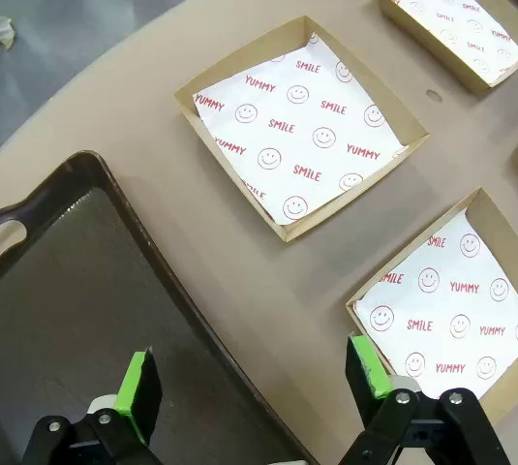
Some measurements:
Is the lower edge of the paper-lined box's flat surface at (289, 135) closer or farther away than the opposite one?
closer
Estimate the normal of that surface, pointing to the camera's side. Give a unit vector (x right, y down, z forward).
[-0.09, -0.17, -0.98]
